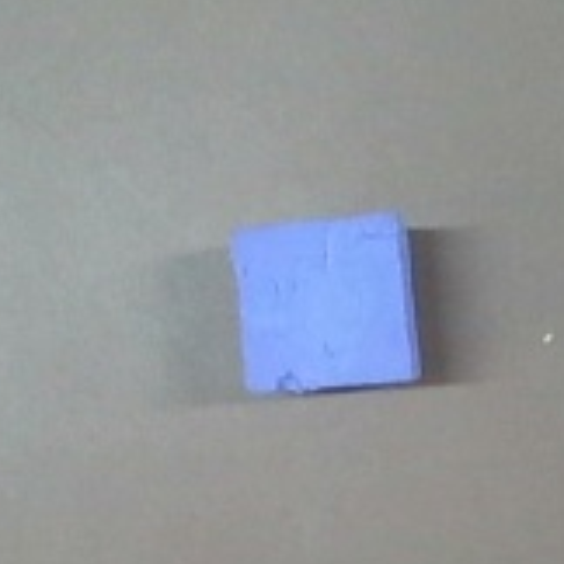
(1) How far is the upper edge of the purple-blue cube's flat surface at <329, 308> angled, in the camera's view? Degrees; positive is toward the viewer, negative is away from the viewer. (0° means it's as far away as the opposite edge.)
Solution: -2
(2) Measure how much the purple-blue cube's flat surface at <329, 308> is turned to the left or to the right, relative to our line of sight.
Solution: Left by 8°.
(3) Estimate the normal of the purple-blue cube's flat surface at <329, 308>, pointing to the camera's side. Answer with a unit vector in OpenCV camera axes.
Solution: x=-0.17, y=-0.05, z=-0.98
